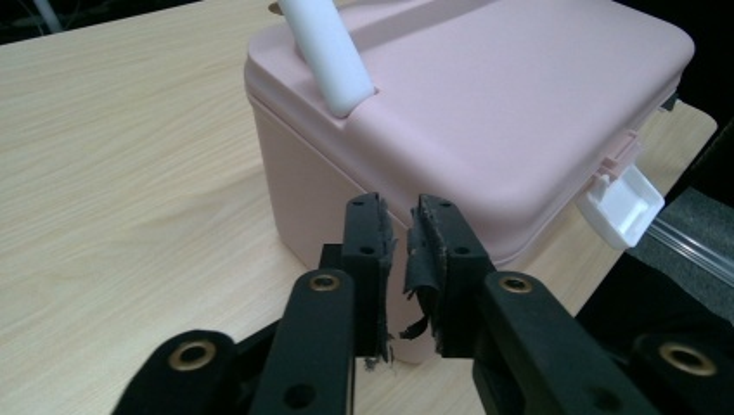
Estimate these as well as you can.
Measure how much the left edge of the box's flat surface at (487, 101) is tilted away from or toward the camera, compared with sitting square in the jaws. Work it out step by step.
Normal (right, down, forward): [0.10, -0.59, -0.80]
Line between the fingertips: [1.00, 0.01, 0.00]
Result: Toward by 5°

